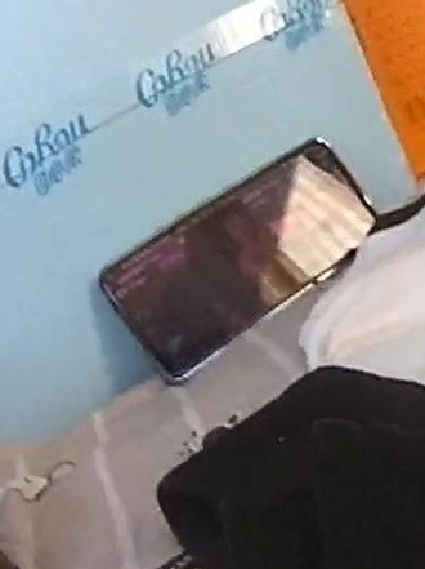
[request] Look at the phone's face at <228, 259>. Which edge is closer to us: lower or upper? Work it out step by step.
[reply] Normal (right, down, forward): [0.13, -0.36, -0.92]
Result: The lower edge
